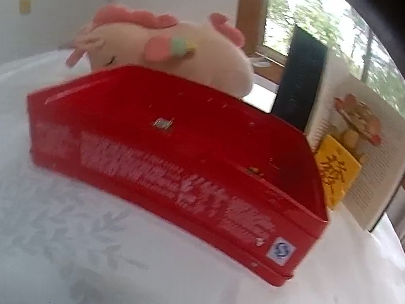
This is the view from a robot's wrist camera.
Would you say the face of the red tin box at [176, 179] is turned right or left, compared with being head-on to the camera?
Left
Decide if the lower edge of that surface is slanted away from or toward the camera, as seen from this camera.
Away
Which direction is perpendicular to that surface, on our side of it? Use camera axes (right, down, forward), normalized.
[-0.23, 0.30, -0.92]
